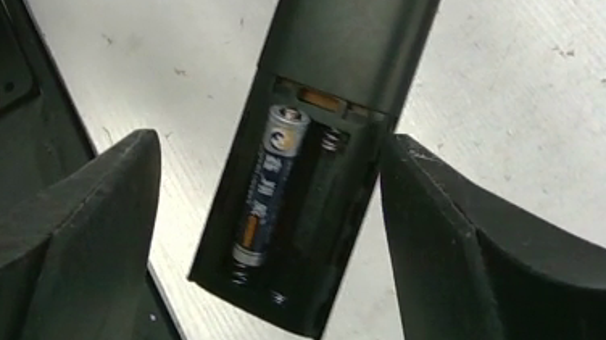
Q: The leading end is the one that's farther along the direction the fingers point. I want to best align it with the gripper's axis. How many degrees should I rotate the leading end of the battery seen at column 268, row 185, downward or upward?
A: Turn it 44° down.
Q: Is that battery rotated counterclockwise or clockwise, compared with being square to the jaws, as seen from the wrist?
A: CW.
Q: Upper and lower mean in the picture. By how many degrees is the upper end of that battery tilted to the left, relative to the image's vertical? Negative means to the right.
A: -17
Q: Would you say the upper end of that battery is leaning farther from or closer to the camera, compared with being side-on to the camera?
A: Closer.
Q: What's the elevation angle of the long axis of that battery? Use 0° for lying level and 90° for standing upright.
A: 19°.
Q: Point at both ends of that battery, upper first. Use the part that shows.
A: column 292, row 107 and column 243, row 266
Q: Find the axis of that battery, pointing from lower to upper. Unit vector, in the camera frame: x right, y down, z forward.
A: x=0.30, y=-0.93, z=-0.20
